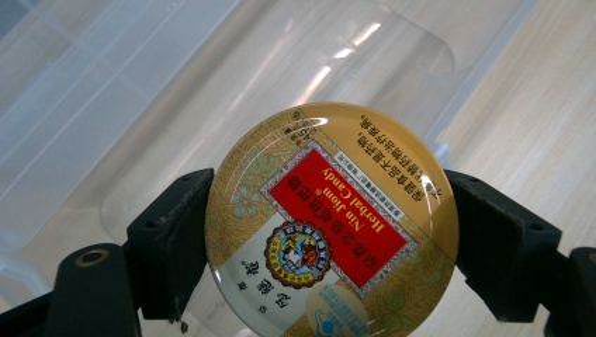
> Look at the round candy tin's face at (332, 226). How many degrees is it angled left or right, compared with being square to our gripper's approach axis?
2° left
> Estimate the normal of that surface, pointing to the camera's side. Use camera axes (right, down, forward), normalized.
(-0.04, -0.07, -1.00)
